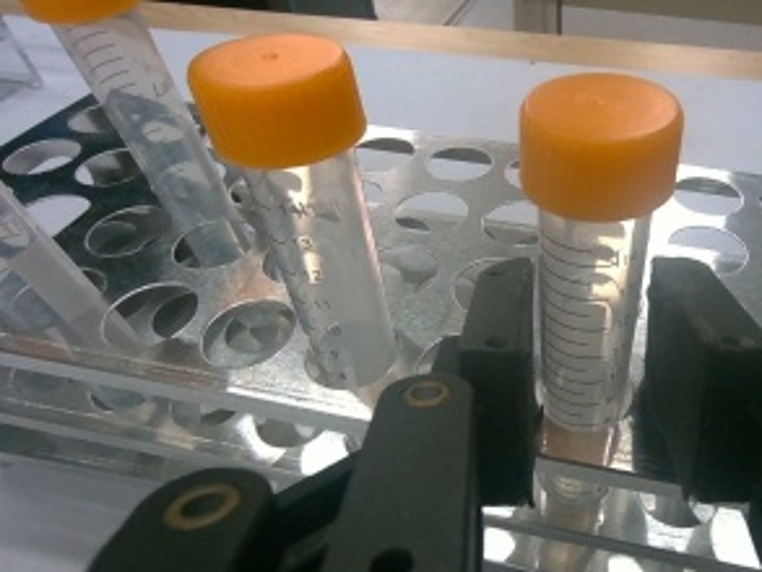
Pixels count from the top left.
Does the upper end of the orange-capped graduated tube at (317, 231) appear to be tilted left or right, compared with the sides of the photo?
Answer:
left
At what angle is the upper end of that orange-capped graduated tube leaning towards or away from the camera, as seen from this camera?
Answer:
40° towards
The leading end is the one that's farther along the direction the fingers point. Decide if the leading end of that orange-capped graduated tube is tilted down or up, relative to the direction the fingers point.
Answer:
down
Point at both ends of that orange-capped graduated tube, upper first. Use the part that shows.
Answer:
(258, 35) and (370, 401)
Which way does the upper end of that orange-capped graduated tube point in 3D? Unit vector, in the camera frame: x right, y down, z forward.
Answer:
(-0.15, -0.72, -0.68)
